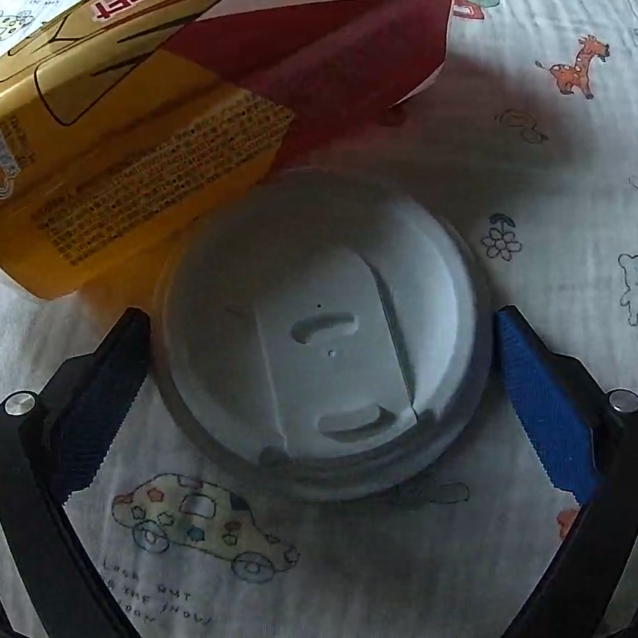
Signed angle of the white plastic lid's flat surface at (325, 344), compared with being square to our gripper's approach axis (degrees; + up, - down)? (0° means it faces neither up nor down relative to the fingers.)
45
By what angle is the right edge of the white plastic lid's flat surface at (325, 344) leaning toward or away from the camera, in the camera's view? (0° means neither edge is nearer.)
0 degrees.
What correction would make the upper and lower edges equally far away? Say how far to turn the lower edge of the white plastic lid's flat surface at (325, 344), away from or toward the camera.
Turn it 11 degrees away from the camera.
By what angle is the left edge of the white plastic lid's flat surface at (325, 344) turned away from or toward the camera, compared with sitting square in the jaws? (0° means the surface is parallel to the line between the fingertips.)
1 degree away.
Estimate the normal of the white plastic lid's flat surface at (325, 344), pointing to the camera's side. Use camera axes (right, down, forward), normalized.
[-0.01, -0.24, -0.97]
